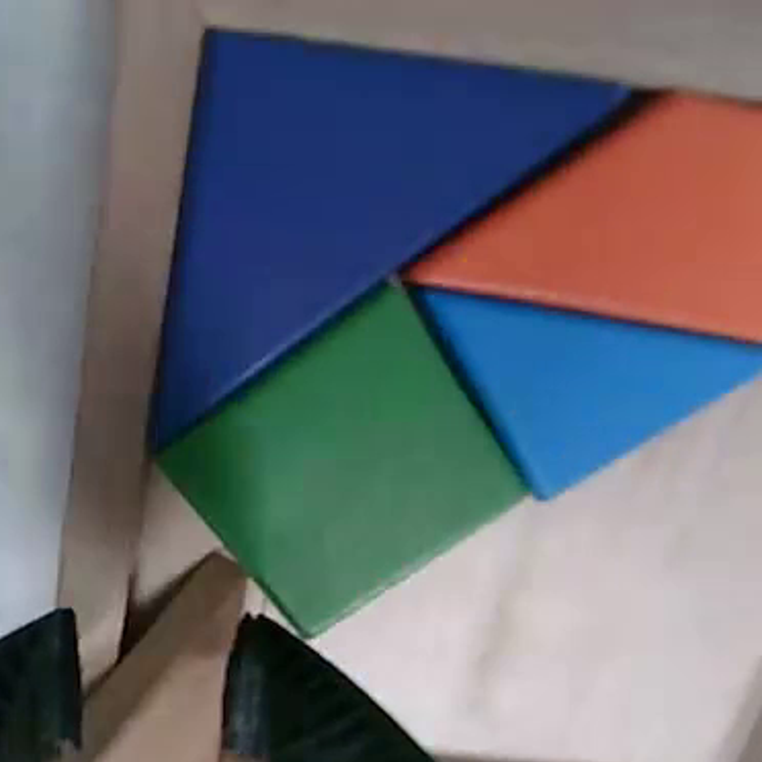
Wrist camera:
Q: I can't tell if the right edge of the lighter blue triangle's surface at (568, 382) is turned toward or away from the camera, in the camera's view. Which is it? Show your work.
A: Normal (right, down, forward): [0.28, 0.18, -0.94]
Result: Away from the camera
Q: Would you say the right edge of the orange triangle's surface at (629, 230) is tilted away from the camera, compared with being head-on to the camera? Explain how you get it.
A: Normal (right, down, forward): [0.29, 0.13, -0.95]
Result: Yes
